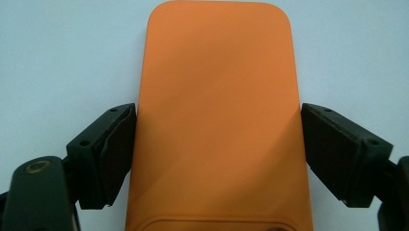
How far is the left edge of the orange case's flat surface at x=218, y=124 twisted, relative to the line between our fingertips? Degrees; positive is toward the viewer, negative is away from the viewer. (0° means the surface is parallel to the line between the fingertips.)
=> 1
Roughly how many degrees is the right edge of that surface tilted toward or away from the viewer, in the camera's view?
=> away by 5°
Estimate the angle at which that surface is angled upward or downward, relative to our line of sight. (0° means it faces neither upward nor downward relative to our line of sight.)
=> up by 14°
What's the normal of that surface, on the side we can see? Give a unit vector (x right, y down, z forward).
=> (0.01, -0.28, -0.96)
